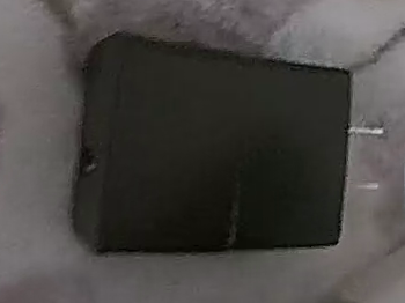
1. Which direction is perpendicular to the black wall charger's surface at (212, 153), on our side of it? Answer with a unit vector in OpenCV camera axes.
x=0.38, y=0.05, z=-0.92
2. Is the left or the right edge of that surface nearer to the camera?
the left edge
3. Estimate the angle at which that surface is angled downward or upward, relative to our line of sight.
3° downward
